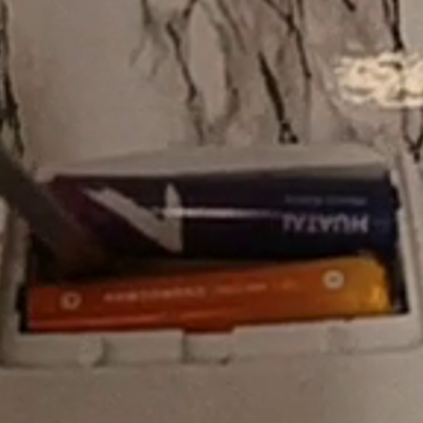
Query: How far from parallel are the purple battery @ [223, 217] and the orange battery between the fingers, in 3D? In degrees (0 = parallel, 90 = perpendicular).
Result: 6°
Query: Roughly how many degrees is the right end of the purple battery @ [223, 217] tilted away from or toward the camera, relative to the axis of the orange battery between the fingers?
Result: away by 1°
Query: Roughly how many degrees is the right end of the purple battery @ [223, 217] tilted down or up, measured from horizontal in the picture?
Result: 0°
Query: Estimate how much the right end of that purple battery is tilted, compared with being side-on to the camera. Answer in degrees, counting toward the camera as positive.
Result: 2
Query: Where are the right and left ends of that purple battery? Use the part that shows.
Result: [398, 215] and [48, 215]
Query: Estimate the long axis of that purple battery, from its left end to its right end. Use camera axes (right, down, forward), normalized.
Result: x=1.00, y=0.00, z=-0.04
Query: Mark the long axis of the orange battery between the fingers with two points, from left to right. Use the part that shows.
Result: [24, 314] and [388, 280]
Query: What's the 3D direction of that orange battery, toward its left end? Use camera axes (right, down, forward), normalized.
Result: x=-0.99, y=0.10, z=0.06
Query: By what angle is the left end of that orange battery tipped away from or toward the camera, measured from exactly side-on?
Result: away by 4°
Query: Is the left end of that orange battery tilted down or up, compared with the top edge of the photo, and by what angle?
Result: down by 5°
